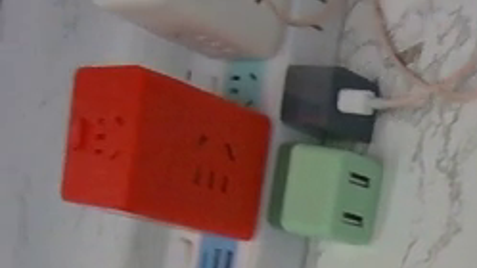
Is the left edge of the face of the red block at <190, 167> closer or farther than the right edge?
closer

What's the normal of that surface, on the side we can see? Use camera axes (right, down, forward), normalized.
(0.54, -0.01, -0.84)

